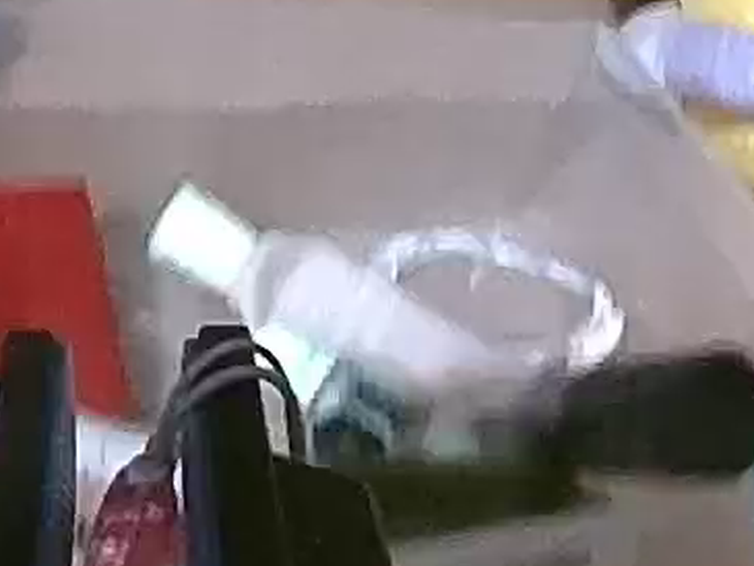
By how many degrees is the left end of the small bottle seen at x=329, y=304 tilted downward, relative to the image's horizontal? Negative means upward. -25
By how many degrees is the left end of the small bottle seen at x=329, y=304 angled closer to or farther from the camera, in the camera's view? Closer to the camera by 5°.
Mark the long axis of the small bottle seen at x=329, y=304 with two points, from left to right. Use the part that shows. x=155, y=222 and x=503, y=384
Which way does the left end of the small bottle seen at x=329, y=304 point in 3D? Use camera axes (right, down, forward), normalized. (-0.90, -0.42, -0.11)
